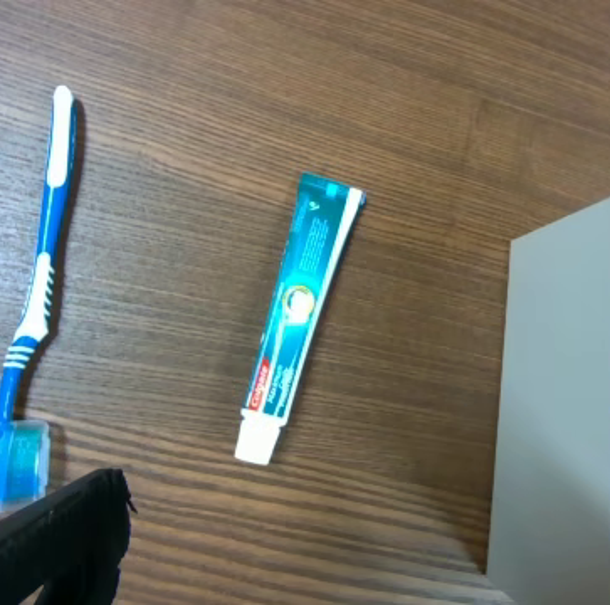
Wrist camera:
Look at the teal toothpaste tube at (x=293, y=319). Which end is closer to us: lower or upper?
The lower end

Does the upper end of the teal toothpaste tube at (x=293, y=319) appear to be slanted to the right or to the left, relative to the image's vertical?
To the right

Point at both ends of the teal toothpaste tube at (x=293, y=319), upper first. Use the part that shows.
(x=335, y=181) and (x=249, y=462)

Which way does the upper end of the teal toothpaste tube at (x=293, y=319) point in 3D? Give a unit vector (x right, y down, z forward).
x=0.28, y=-0.93, z=0.23

